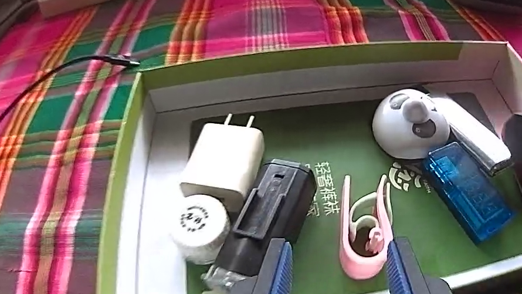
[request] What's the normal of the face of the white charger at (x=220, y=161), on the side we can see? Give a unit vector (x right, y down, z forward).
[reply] (-0.08, -0.66, -0.74)
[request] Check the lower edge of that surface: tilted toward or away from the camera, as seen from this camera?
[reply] toward
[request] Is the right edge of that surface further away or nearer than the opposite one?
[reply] nearer
